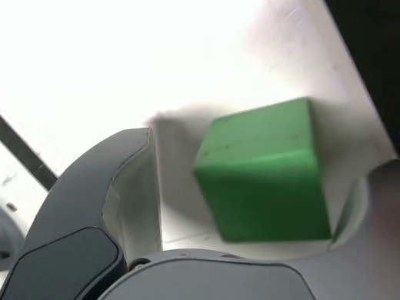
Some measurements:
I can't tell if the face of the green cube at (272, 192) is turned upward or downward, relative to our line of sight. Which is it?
downward
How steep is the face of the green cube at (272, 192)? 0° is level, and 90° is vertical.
2 degrees
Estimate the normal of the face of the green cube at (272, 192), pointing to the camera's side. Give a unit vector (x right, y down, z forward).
x=-0.19, y=0.50, z=-0.85
